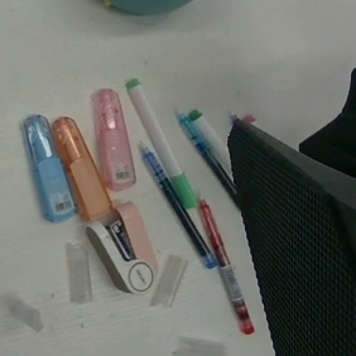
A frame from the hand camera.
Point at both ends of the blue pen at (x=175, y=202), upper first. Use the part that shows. (x=140, y=143) and (x=212, y=267)
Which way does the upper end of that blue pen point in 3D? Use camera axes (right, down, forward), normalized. x=-0.50, y=-0.85, z=-0.16
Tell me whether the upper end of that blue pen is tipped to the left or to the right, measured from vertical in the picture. to the left
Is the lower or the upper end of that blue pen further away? the lower end
